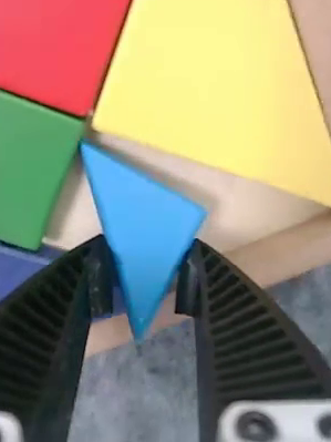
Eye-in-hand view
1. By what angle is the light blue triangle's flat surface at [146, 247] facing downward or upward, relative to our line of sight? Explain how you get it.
Normal (right, down, forward): (0.02, 0.25, -0.97)
Result: 18 deg down
